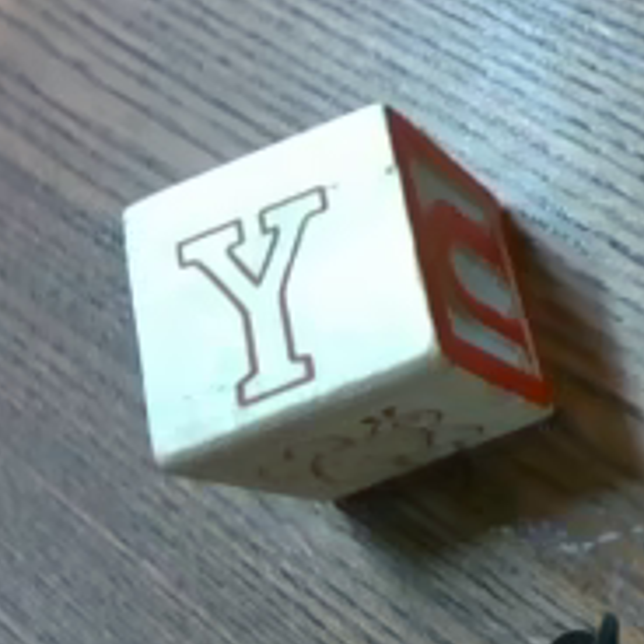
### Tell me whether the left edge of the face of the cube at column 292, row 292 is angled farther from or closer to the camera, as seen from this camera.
farther

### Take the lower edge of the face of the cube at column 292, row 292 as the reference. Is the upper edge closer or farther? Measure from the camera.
farther

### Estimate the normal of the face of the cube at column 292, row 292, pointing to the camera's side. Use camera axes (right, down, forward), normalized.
[-0.53, -0.26, -0.81]

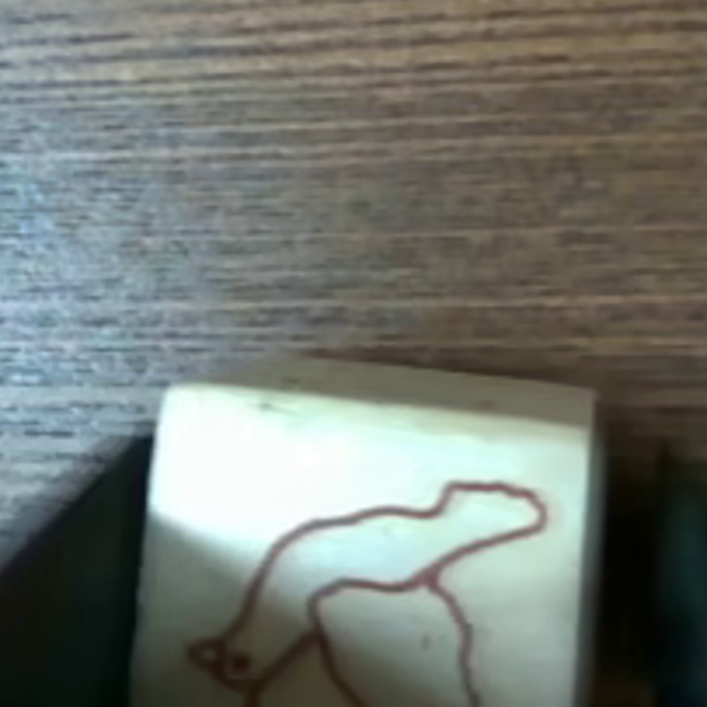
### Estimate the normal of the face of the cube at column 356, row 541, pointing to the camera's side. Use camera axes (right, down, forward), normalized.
[-0.20, 0.08, -0.98]

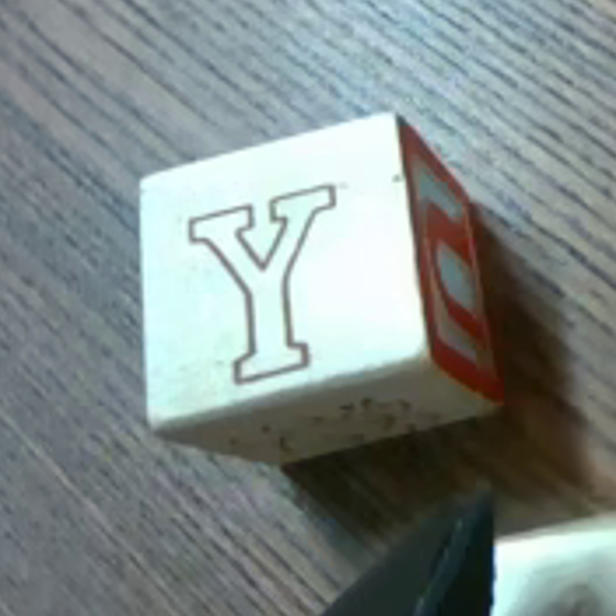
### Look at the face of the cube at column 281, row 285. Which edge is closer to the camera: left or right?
right

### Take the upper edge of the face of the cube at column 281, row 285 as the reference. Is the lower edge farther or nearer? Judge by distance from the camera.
nearer

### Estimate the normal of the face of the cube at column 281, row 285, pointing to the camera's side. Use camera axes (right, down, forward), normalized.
[-0.40, -0.26, -0.88]

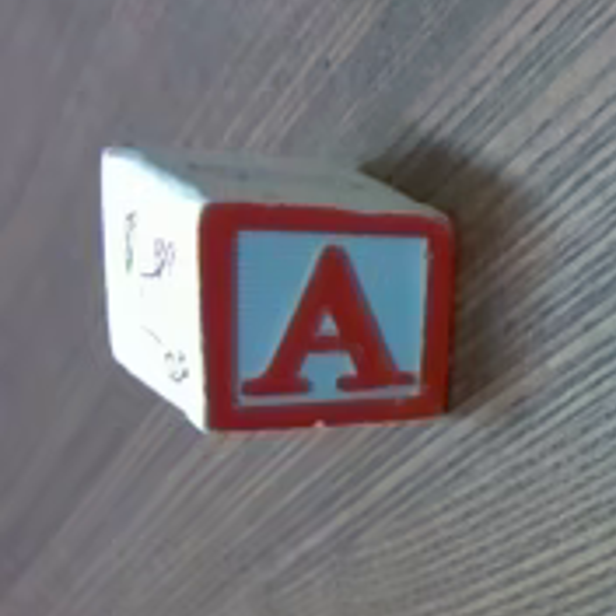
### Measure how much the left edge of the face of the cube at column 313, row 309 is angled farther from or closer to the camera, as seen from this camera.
closer by 20°

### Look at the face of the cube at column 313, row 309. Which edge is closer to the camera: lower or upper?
upper

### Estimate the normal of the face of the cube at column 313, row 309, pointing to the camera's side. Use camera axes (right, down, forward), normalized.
[0.32, 0.27, -0.91]

